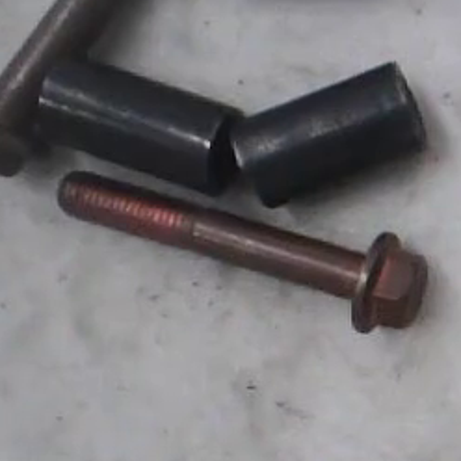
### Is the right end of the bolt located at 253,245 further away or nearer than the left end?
Nearer

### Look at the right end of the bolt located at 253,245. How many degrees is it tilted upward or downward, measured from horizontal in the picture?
Down by 17°

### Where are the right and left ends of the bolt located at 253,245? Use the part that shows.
422,298 and 60,185

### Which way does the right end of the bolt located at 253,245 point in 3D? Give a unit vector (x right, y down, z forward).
[0.87, 0.26, -0.42]

